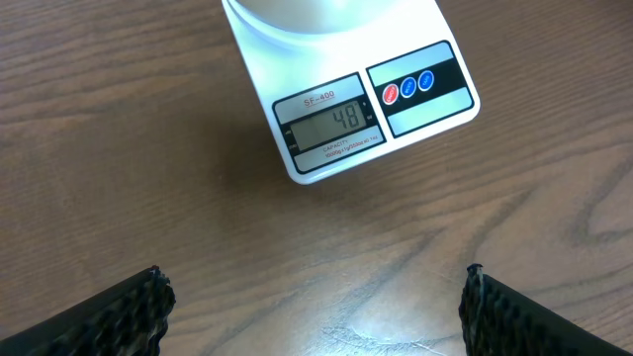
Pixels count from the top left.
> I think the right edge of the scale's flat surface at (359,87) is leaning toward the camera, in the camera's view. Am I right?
no
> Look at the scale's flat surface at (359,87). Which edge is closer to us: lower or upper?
the lower edge
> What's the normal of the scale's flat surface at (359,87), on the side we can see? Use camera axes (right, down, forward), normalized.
x=0.10, y=-0.09, z=-0.99
